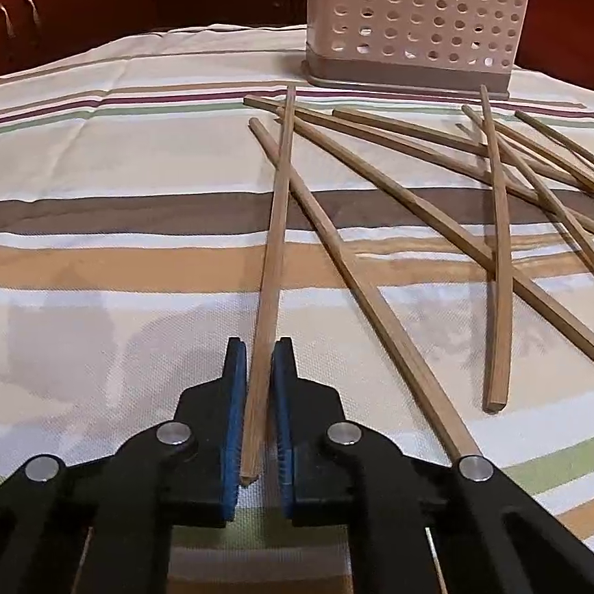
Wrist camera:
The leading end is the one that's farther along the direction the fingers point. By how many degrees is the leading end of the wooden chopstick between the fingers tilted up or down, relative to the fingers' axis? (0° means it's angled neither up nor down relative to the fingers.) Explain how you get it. Ends: upper (288, 121); lower (247, 485)
Axis, lower to upper (right, down, forward): [0.04, -0.75, 0.66]
Fingers: [-0.09, -0.37, 0.92]
Result: Up by 27 degrees.
